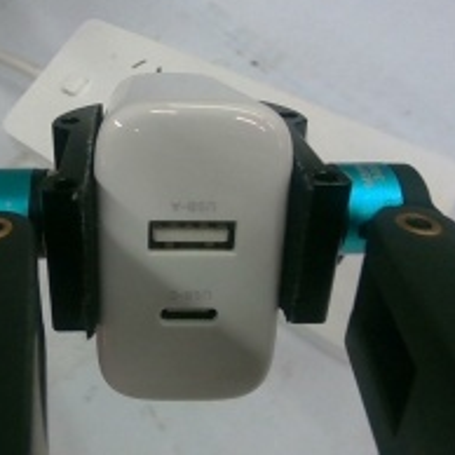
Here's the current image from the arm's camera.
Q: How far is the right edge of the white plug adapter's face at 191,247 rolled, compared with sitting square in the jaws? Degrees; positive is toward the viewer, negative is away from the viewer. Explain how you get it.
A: Normal (right, down, forward): (0.16, 0.37, -0.92)
Line between the fingertips: (0.98, 0.00, 0.19)
Result: 1
